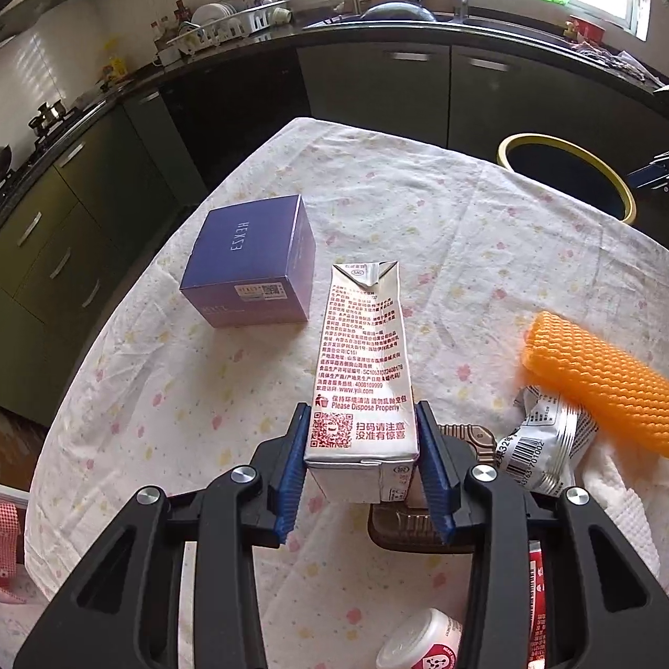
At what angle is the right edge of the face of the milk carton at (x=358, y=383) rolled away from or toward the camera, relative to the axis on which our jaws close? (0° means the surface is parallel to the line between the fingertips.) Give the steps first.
Normal (right, down, forward): [-0.04, -0.71, -0.71]
Line between the fingertips: [1.00, 0.01, -0.06]
Result: 0°
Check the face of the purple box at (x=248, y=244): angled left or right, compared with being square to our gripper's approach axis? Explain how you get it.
Normal (right, down, forward): [-0.15, -0.46, -0.88]
Fingers: [0.06, -0.26, 0.96]
Result: left
